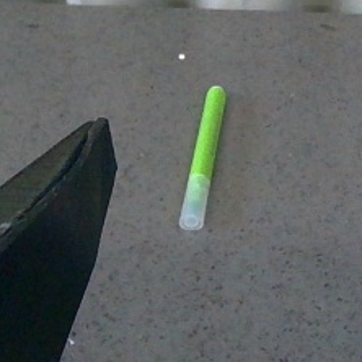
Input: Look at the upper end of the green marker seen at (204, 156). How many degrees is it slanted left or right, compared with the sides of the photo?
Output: 12 degrees right.
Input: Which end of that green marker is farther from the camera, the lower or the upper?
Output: Upper.
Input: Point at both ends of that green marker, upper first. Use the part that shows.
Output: (219, 86) and (188, 230)
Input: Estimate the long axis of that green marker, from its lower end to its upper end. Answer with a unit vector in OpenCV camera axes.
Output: (0.17, -0.75, 0.64)
